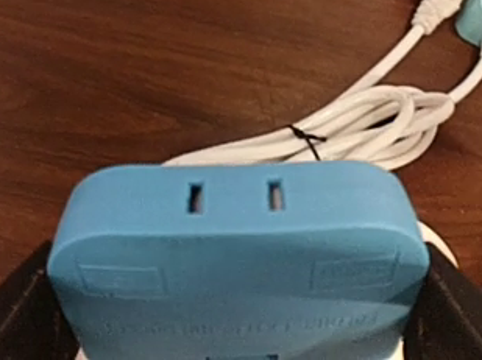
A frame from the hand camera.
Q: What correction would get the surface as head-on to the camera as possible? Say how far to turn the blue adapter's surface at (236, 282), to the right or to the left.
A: Turn it 2° left
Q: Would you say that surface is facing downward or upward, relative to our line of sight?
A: Down
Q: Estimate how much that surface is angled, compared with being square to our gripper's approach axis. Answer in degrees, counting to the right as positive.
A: 2
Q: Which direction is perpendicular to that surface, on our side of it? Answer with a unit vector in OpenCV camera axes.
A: [0.04, 0.60, -0.80]
